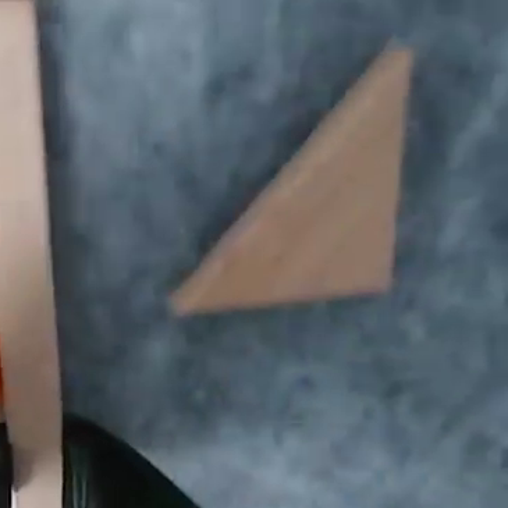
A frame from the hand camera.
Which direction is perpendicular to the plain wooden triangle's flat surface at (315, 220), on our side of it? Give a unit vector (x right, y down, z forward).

[0.23, 0.28, -0.93]

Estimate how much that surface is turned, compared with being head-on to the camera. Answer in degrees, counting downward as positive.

15

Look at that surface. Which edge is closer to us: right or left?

left

